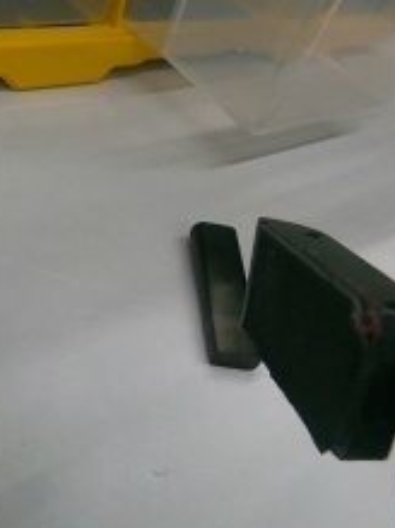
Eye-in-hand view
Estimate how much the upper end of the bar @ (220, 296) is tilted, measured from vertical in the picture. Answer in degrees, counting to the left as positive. 7
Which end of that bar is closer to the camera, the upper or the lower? Lower
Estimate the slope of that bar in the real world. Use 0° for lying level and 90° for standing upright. 2°
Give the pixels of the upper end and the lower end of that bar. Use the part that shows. (211, 220) and (230, 372)
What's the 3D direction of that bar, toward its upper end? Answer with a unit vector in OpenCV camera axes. x=-0.07, y=-0.73, z=0.68
